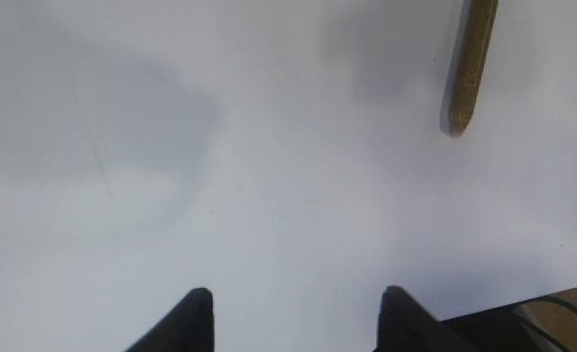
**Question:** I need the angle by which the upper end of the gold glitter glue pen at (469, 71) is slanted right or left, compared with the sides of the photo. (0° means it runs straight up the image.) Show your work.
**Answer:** Ends: upper (482, 0); lower (457, 136)
Result: 11 degrees right

